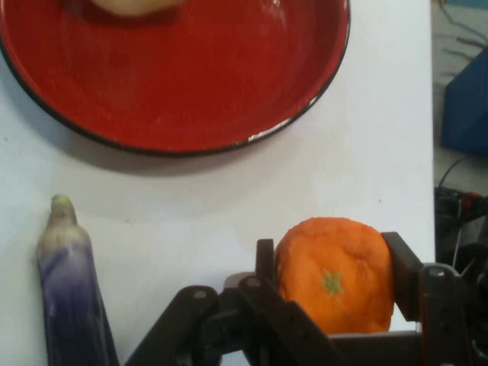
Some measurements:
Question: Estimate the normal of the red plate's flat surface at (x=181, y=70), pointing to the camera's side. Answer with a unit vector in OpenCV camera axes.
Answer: [0.13, -0.29, -0.95]

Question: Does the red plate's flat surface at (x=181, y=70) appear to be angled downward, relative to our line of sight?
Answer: No

